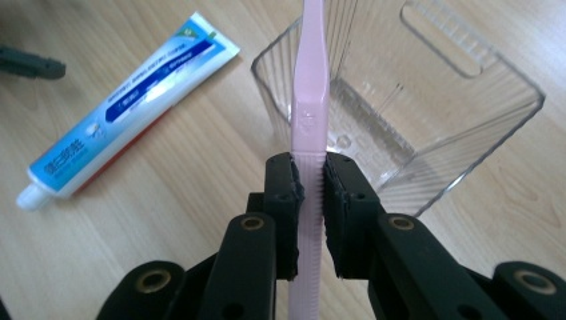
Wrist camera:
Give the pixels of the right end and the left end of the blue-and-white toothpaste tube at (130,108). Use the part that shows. (222,28) and (20,206)
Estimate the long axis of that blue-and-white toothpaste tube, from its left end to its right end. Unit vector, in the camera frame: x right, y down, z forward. [0.65, -0.72, 0.24]
